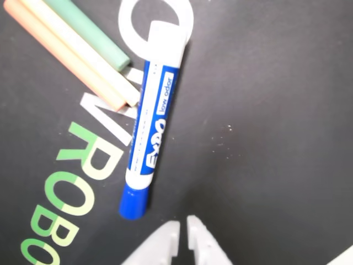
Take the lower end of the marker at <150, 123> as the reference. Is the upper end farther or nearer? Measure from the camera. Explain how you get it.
Ends: upper <172, 23>; lower <129, 219>
Axis, lower to upper (right, down, forward): x=0.25, y=-0.91, z=-0.34
Result: nearer
